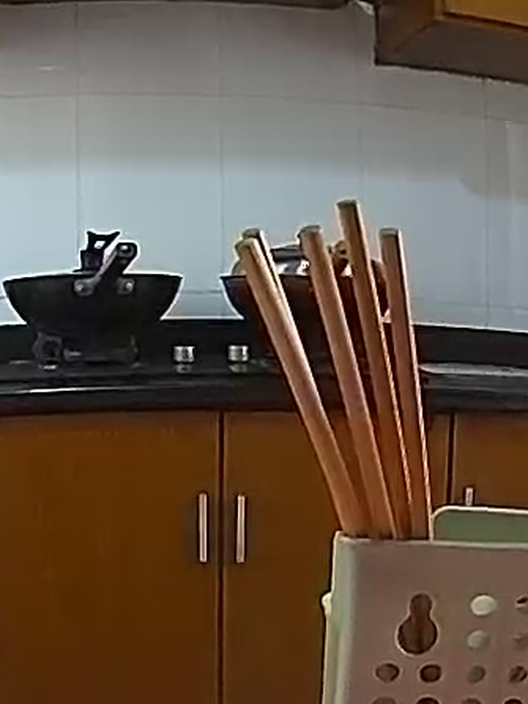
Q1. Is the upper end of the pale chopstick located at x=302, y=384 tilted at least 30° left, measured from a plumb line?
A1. no

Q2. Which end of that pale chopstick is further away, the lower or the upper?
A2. the lower end

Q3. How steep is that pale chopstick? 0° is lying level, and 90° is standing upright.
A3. 62°

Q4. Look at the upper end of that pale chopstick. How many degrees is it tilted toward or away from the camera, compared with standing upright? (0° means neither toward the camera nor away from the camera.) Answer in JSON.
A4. {"direction": "toward", "degrees": 20}

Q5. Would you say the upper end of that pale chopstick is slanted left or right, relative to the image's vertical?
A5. left

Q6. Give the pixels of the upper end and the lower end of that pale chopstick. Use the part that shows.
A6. x=244, y=233 and x=357, y=536

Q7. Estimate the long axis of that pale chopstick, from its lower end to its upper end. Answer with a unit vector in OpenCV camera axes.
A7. (-0.33, -0.89, -0.32)

